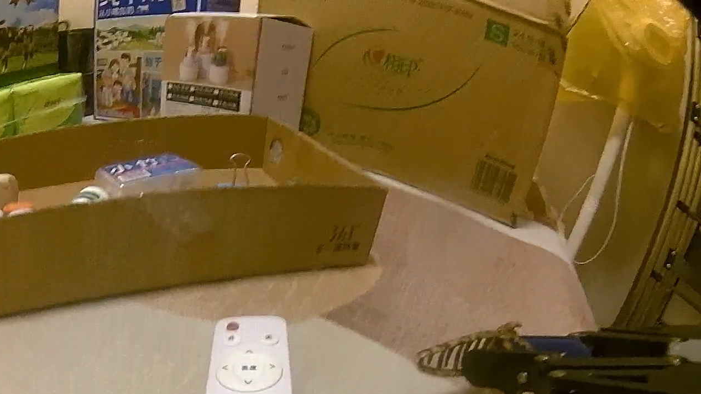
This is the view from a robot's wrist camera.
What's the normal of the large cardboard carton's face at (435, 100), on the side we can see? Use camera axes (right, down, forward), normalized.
[-0.29, 0.27, -0.92]
